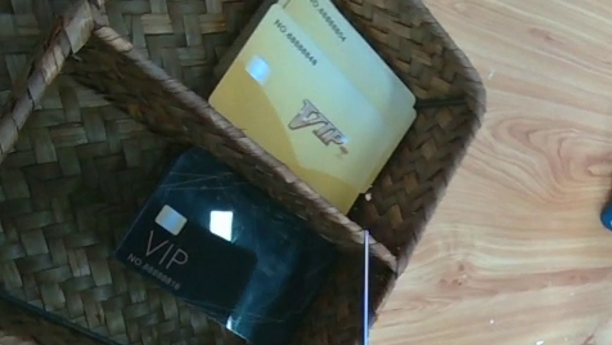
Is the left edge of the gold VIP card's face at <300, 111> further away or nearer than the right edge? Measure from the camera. nearer
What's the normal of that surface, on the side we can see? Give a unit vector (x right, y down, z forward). [0.50, 0.03, -0.86]
